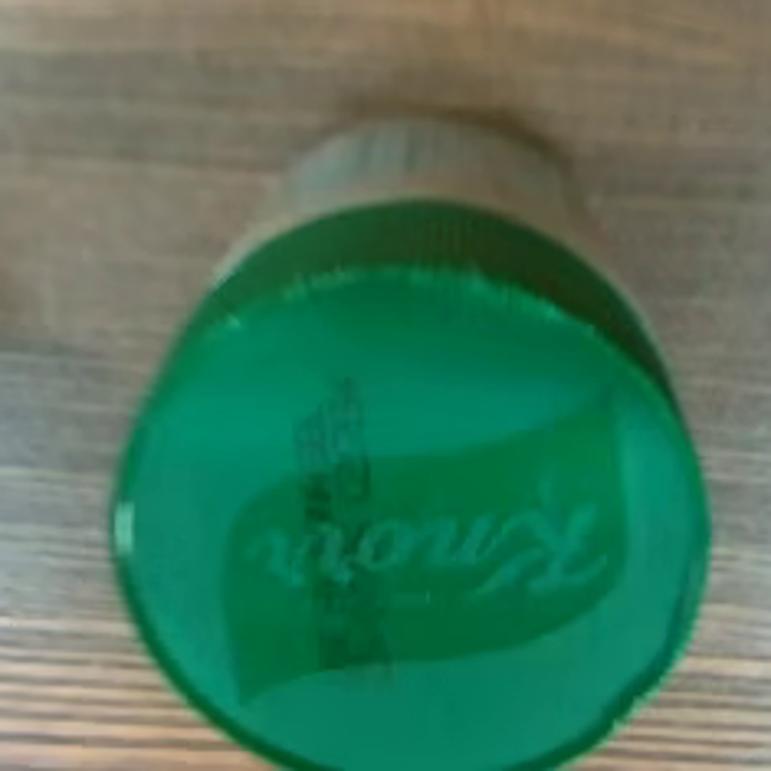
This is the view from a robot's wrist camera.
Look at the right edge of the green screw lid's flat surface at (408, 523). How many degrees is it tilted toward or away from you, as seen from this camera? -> toward by 3 degrees
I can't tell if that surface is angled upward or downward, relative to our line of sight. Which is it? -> down
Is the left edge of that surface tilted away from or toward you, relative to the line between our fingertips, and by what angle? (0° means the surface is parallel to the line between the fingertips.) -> away by 3 degrees
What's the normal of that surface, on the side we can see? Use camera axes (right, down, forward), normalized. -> [-0.06, 0.43, -0.90]
